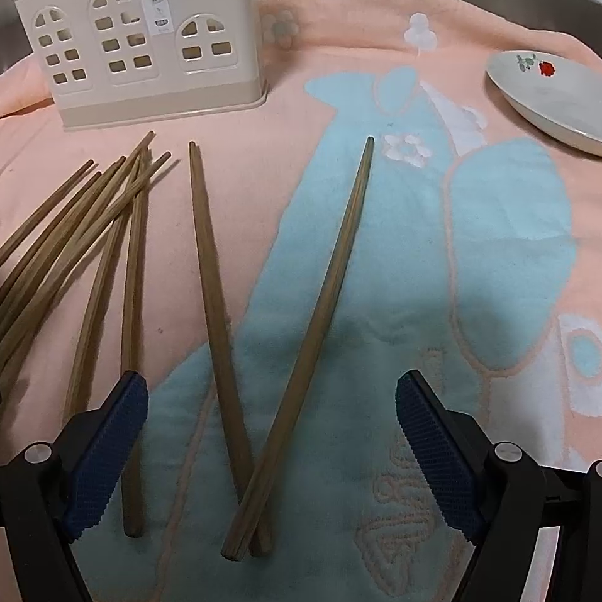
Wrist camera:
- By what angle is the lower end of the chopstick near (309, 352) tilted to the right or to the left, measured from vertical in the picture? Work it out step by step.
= Ends: lower (231, 560); upper (373, 138)
Result: 19 degrees left
